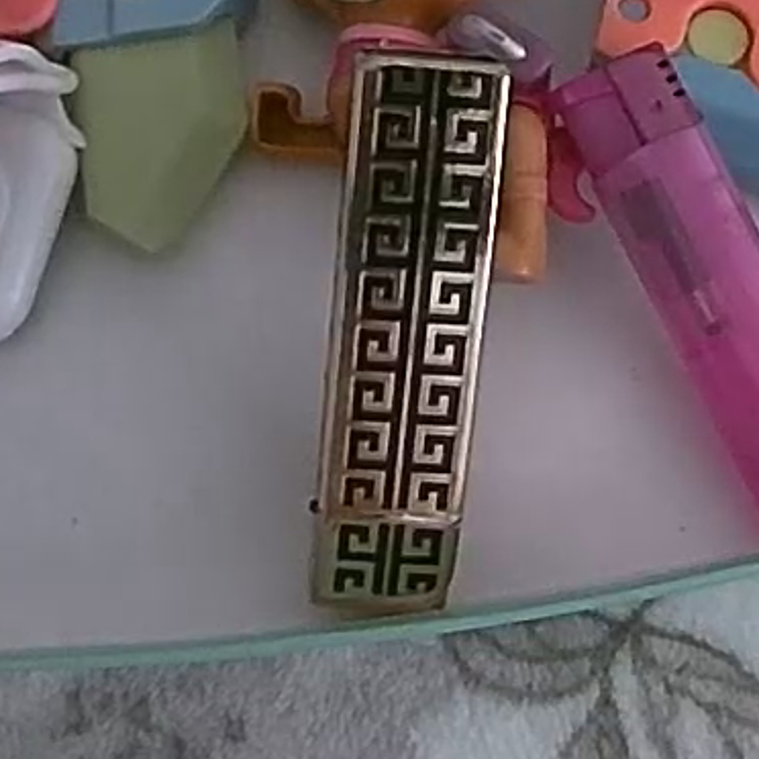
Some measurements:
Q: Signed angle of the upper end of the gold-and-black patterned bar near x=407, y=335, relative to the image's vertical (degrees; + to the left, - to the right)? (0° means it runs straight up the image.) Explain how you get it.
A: Ends: upper x=440, y=54; lower x=371, y=614
Result: -7
